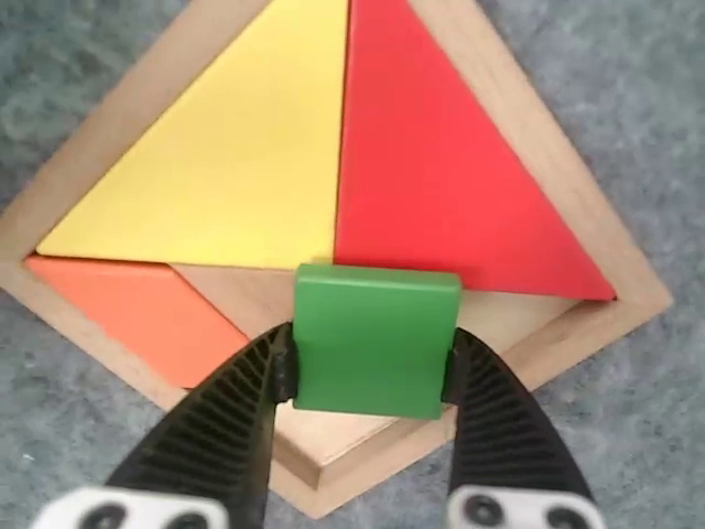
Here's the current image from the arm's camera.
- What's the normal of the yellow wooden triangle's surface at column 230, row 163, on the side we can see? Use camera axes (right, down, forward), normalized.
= [0.01, 0.45, -0.89]
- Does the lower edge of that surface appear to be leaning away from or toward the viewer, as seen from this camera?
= Away.
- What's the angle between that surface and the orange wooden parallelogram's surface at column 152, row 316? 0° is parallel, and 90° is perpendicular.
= 2°.
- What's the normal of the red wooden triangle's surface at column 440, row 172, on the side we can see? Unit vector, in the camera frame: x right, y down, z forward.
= [-0.04, 0.45, -0.89]
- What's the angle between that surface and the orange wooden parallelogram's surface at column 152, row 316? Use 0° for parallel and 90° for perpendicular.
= 5°.
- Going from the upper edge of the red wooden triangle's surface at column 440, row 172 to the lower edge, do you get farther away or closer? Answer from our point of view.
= Farther away.
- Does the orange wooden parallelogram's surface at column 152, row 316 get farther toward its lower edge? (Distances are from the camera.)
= Yes.
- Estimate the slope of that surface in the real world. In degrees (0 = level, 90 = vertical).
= 1°.
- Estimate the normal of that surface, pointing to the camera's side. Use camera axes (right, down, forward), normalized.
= [0.03, 0.42, -0.91]
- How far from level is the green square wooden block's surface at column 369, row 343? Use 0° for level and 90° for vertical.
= 3°.
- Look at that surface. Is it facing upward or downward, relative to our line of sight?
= Down.
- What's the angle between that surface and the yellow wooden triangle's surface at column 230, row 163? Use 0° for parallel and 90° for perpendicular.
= 3°.
